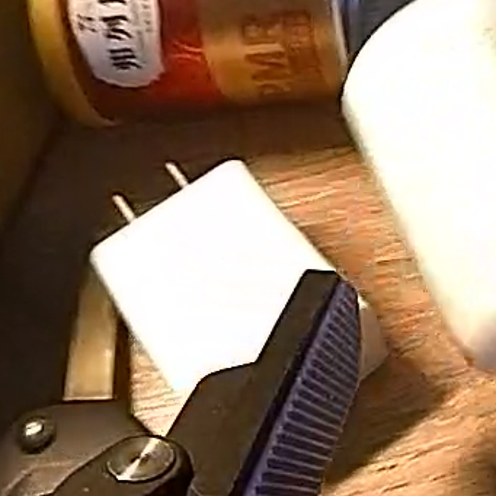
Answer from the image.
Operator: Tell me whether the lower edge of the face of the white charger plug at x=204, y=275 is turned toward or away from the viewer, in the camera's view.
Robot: Toward.
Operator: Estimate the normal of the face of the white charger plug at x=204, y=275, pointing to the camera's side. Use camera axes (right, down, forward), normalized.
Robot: (-0.30, -0.51, -0.81)
